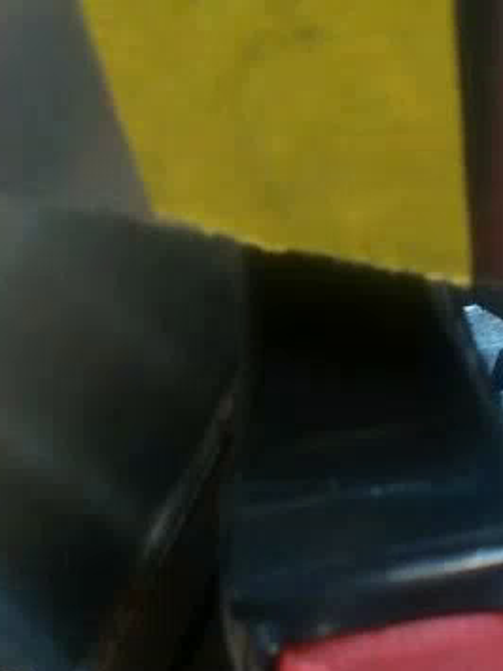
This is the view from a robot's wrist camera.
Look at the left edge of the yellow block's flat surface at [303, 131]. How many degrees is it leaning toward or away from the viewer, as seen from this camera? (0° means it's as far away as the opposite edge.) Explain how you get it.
Normal (right, down, forward): x=-0.50, y=0.51, z=-0.70
Result: 31° away.
